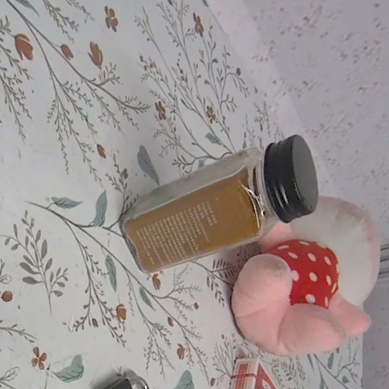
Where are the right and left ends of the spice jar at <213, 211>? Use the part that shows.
<315, 168> and <128, 247>
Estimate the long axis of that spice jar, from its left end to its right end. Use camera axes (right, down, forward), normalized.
x=0.88, y=-0.33, z=-0.35
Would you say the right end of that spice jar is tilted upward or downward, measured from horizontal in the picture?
Upward.
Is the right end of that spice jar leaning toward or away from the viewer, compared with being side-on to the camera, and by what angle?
20 deg toward the viewer.
